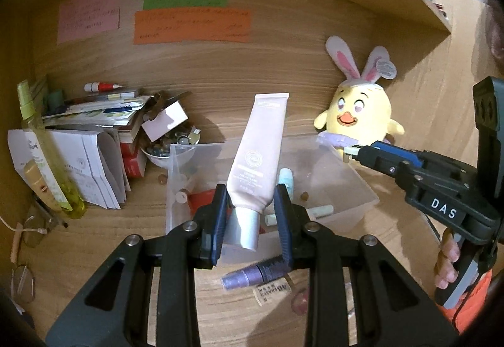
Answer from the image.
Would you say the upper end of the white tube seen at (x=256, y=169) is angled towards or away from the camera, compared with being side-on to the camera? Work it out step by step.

Ends: upper (x=275, y=90); lower (x=235, y=246)
Axis, lower to upper (right, down, forward): [0.22, -0.81, 0.54]
Result: away from the camera

